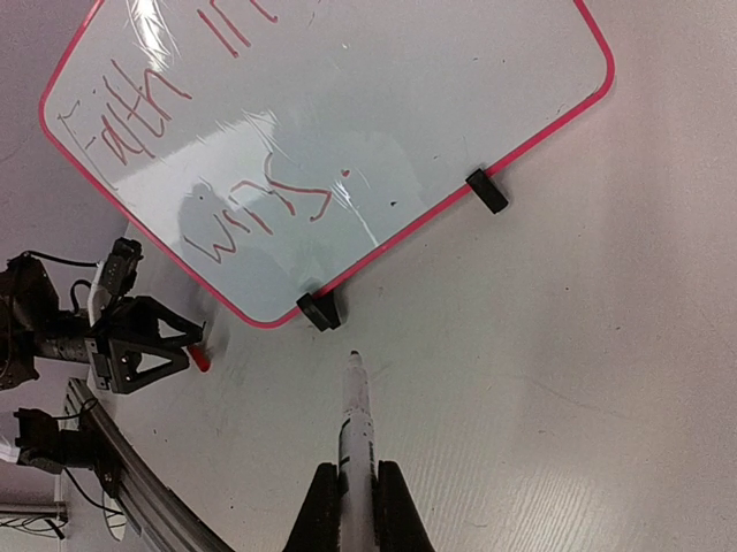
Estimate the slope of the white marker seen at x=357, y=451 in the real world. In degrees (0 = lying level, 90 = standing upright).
42 deg

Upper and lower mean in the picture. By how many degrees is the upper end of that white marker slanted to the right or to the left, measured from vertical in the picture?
0 deg

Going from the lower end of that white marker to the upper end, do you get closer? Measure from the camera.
No

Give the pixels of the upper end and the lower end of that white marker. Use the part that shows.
x=358, y=351 and x=356, y=551

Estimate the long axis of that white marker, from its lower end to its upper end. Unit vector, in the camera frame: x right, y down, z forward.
(-0.02, -0.30, 0.95)

